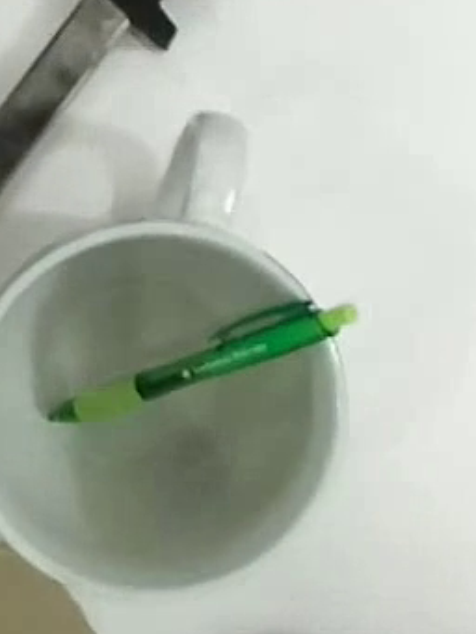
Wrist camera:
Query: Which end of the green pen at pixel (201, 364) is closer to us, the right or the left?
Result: right
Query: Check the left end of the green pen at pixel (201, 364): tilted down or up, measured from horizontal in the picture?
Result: down
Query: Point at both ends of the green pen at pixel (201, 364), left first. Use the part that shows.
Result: (53, 424) and (352, 302)
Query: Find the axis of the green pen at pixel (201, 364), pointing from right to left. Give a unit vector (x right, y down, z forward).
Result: [-0.79, 0.34, 0.51]
